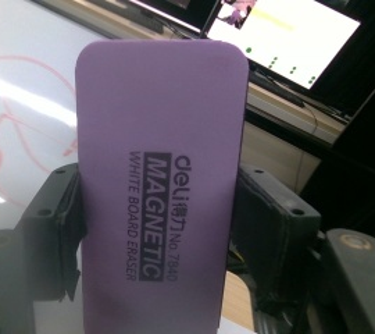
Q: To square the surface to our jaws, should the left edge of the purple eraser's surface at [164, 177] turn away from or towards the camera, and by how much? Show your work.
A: Normal (right, down, forward): x=0.11, y=0.23, z=-0.97
Line between the fingertips: x=0.98, y=0.01, z=0.20
Result: turn it towards the camera by 4°
